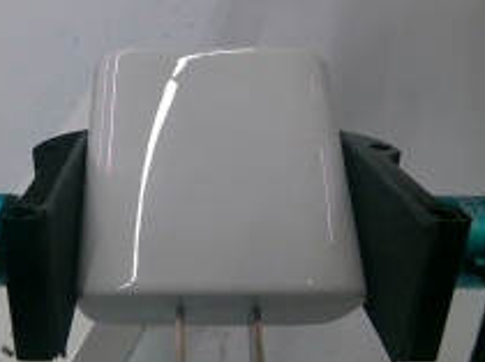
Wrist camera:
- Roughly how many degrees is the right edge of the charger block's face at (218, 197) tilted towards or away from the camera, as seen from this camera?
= away by 3°
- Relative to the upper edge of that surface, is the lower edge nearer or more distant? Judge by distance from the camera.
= nearer
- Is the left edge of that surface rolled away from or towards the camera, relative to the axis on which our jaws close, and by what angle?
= away by 3°
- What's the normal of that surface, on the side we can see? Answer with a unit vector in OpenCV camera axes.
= (0.09, -0.43, -0.90)
